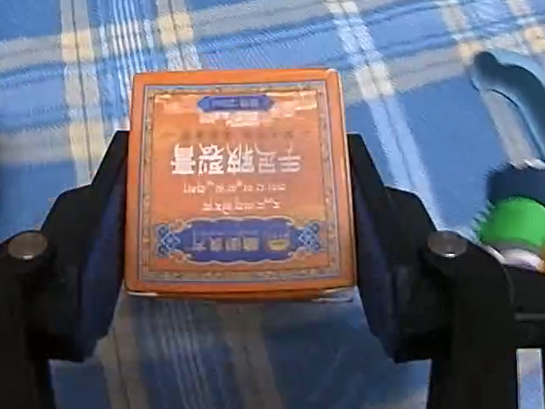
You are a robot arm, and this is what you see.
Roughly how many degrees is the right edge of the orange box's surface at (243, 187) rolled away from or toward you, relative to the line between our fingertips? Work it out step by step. Normal (right, down, forward): x=0.05, y=-0.17, z=-0.98
Line between the fingertips: x=1.00, y=-0.01, z=0.07
Result: 1° toward me
